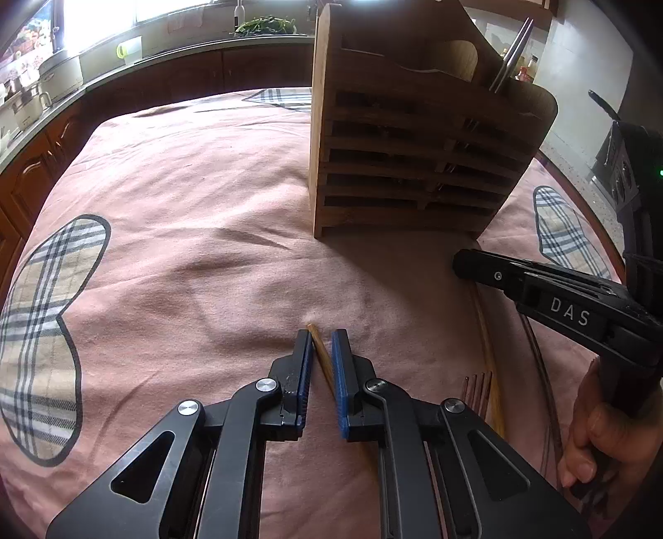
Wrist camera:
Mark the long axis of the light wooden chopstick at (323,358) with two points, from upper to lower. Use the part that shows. (312,322) and (335,395)
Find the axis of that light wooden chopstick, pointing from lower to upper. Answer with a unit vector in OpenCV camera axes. [-0.31, -0.81, 0.50]
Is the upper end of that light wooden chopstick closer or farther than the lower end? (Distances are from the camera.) Farther.
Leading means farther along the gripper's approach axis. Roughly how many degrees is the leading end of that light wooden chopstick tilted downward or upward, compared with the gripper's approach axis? 43° up.
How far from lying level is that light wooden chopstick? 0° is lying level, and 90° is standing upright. 0°.
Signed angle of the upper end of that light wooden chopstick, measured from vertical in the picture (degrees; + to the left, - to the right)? 18
